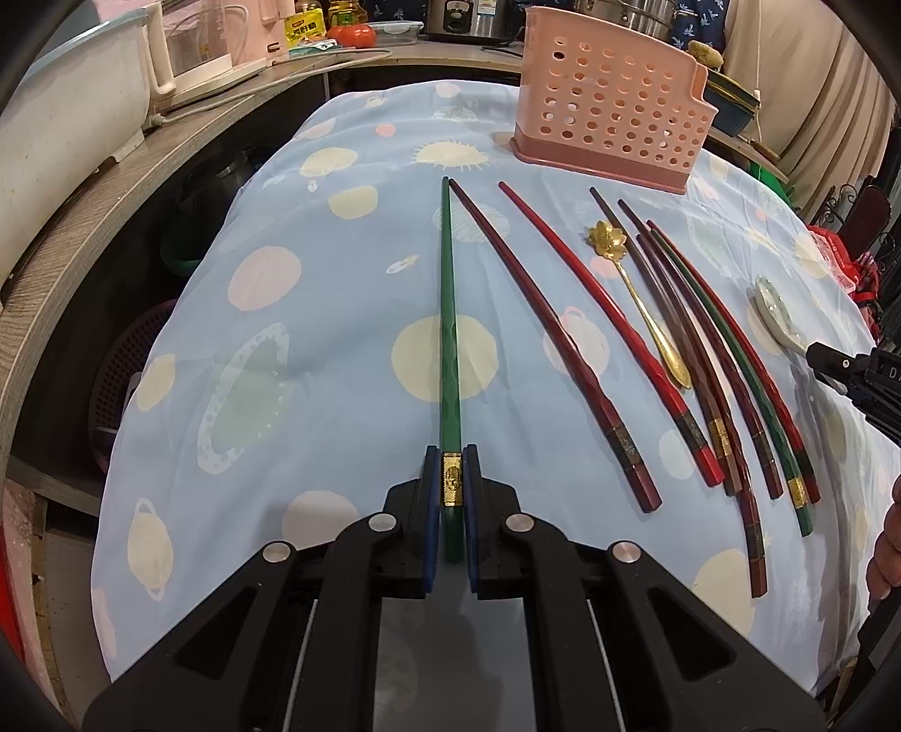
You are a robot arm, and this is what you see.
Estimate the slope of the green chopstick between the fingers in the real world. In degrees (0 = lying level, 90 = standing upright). 2°
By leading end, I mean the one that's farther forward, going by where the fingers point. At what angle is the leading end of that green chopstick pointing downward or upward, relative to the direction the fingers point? up by 42°
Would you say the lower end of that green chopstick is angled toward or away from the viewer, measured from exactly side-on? toward
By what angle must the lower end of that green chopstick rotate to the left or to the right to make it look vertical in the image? turn it left by 2°
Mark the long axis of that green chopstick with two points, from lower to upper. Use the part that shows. column 454, row 563 and column 444, row 177
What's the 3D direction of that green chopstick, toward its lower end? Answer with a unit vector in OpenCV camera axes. (0.02, 0.84, -0.54)
